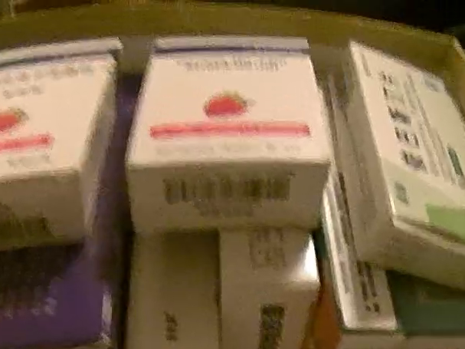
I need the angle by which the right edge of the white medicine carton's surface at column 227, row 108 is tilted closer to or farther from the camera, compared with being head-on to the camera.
4° farther from the camera.
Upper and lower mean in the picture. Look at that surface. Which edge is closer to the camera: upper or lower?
The lower edge.
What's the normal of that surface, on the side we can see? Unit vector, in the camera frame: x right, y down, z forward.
x=0.04, y=-0.76, z=-0.64
